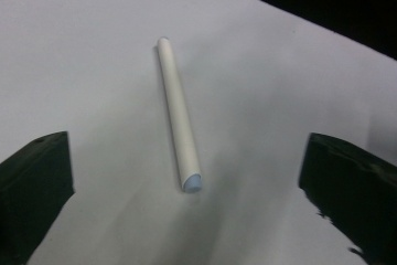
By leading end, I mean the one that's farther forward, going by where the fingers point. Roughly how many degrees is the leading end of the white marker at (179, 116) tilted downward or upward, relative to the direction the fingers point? 38° upward
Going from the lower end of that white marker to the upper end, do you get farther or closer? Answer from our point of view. farther
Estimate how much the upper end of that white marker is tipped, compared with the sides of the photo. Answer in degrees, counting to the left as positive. 11
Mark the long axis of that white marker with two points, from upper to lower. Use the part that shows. (163, 37) and (194, 192)
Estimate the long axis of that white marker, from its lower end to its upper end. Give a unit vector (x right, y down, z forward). x=-0.20, y=-0.82, z=0.54
